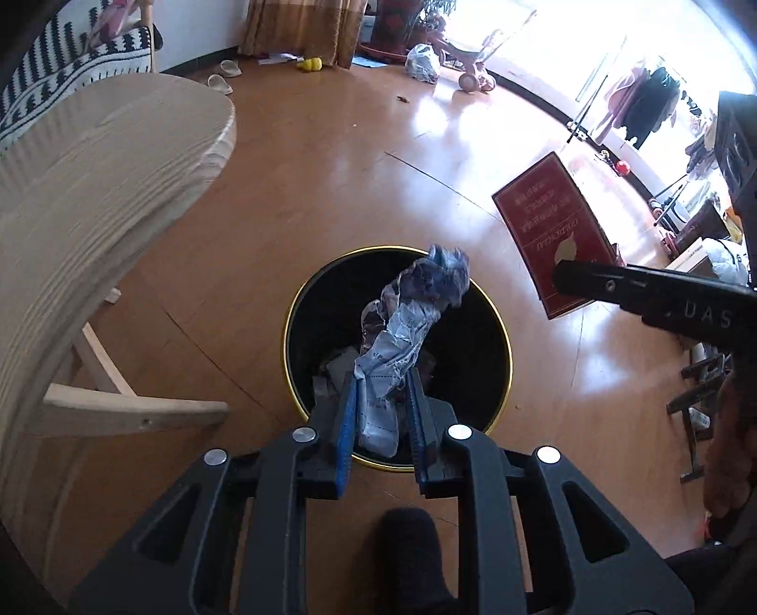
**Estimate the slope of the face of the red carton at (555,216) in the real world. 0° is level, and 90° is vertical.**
74 degrees.

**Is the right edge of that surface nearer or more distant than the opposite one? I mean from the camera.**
Nearer.

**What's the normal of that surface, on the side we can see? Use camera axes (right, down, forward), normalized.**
[-0.82, 0.08, -0.57]

